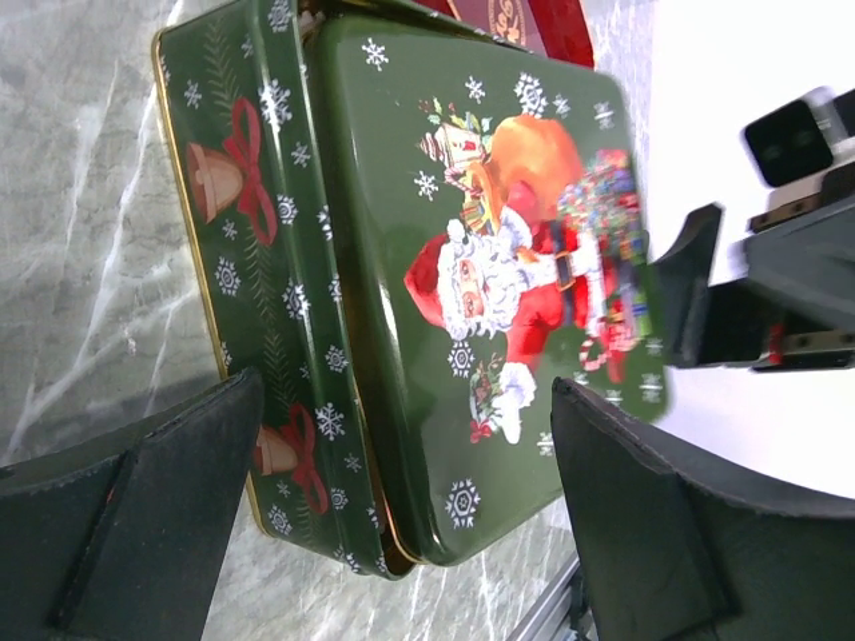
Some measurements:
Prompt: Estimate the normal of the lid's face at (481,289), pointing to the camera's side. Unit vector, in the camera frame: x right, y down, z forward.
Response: [0.69, -0.06, -0.72]

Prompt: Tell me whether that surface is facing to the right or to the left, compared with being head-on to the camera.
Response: Right.

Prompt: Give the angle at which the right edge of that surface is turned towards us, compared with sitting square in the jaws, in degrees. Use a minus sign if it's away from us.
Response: -44

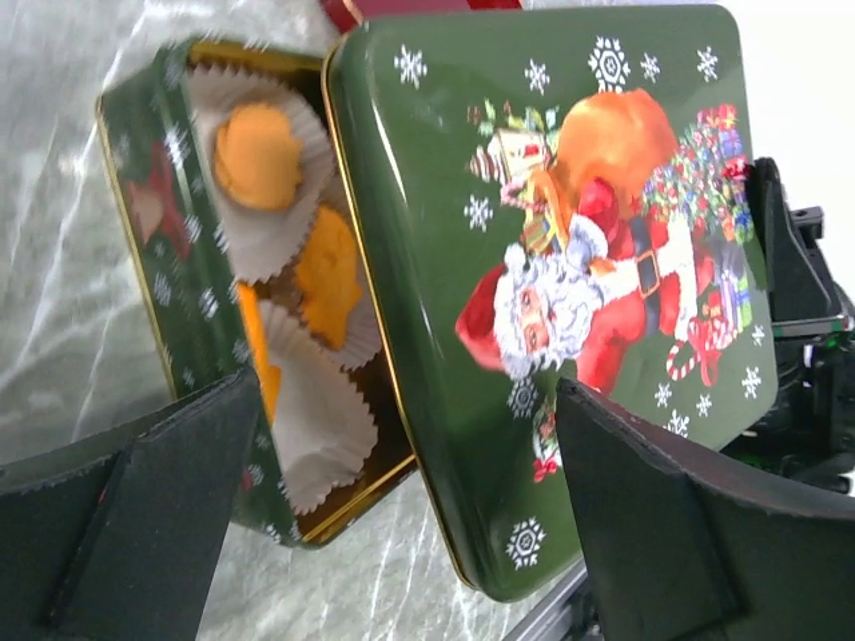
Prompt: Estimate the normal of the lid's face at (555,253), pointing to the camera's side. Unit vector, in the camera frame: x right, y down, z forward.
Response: [0.51, 0.04, -0.86]

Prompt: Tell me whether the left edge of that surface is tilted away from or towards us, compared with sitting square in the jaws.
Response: Towards.

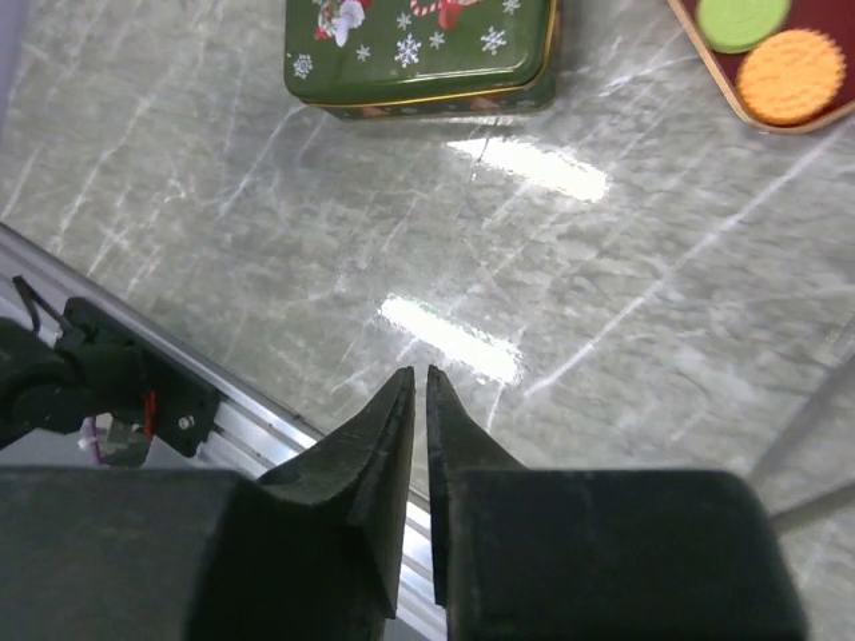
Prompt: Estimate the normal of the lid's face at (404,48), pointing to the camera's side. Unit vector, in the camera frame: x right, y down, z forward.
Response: [-0.41, 0.10, -0.91]

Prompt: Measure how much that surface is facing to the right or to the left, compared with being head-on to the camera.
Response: Left by 28°.

